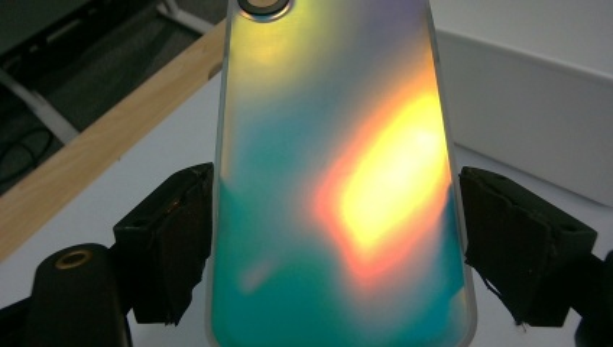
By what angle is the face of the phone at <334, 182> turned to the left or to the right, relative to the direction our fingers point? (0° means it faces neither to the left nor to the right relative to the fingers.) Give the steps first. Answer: Normal (right, down, forward): [-0.06, -0.22, -0.97]
Fingers: [0.00, -0.30, 0.95]
Result: 4° left
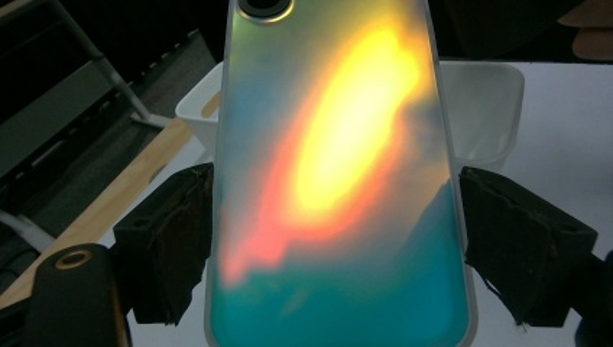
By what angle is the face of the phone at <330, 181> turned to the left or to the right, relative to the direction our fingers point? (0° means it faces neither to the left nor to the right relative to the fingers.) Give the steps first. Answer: Normal (right, down, forward): [0.04, -0.26, -0.96]
Fingers: [0.00, -0.30, 0.95]
Result: 3° right
